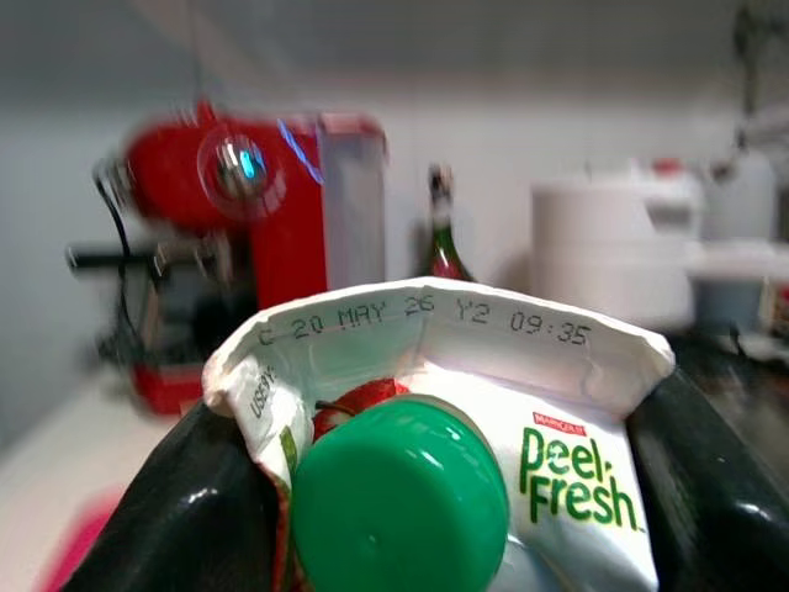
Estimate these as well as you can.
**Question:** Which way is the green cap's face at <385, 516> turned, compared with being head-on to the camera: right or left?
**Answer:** Left.

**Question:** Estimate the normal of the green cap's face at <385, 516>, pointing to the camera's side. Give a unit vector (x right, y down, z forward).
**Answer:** (-0.31, 0.03, -0.95)

